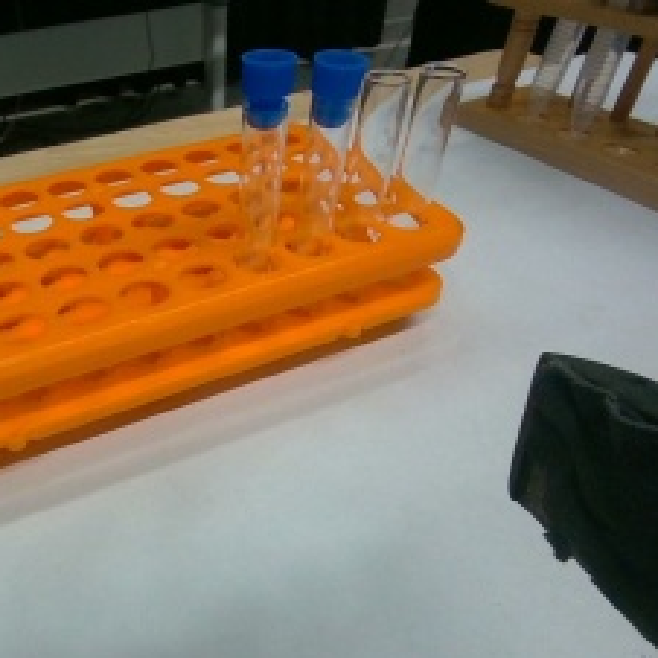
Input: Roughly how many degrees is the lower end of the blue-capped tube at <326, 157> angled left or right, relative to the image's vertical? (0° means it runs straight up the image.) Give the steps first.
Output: Ends: lower <313, 253>; upper <341, 51>
Result: 8° left
